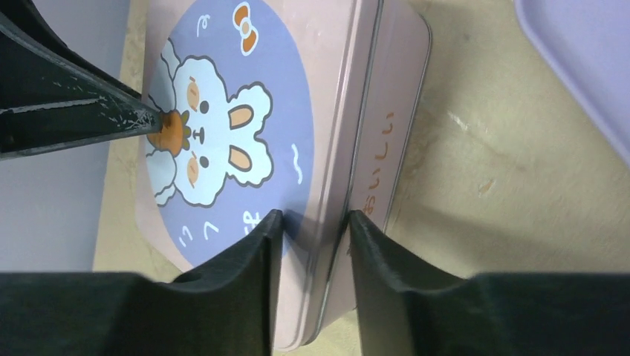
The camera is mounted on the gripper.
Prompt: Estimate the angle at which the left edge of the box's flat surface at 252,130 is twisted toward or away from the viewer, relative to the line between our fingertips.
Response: 39° away from the viewer

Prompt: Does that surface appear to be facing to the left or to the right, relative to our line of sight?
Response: to the left

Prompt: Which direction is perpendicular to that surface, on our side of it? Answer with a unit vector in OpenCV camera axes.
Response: x=-0.65, y=0.07, z=-0.76

